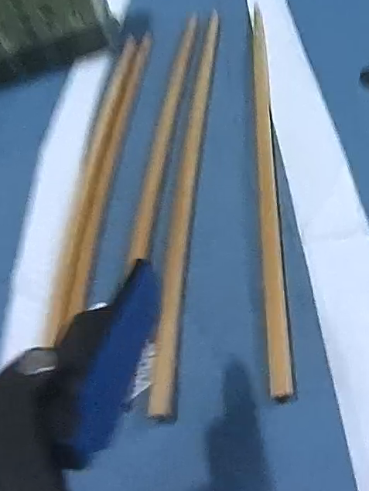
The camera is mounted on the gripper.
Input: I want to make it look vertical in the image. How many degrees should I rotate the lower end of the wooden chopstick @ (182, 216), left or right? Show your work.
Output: Ends: lower (160, 419); upper (215, 13)
Result: turn it right by 8 degrees
